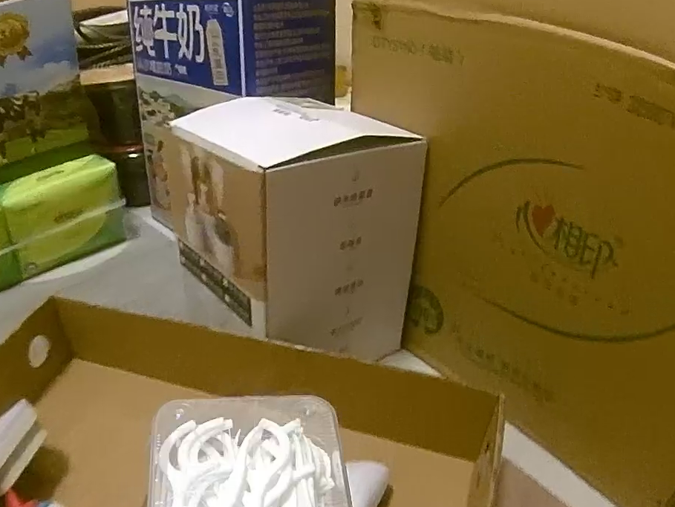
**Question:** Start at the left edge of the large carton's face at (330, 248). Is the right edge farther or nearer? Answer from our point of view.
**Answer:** Farther

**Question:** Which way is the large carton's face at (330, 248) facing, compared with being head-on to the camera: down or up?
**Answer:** Down

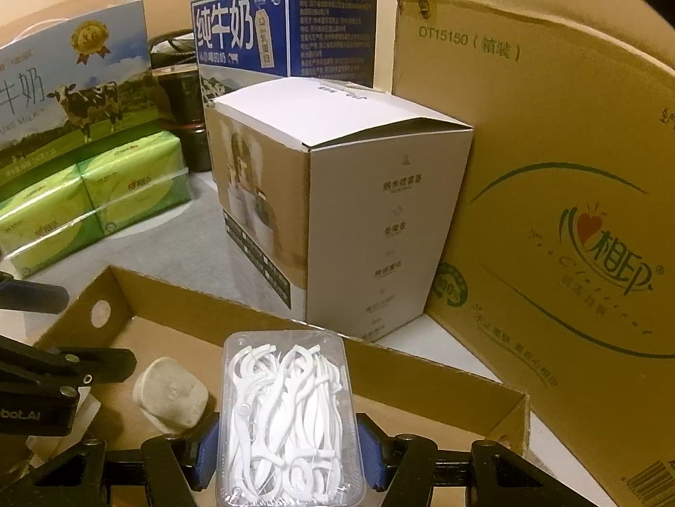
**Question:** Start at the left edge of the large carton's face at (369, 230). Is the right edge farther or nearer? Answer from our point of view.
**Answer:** Farther

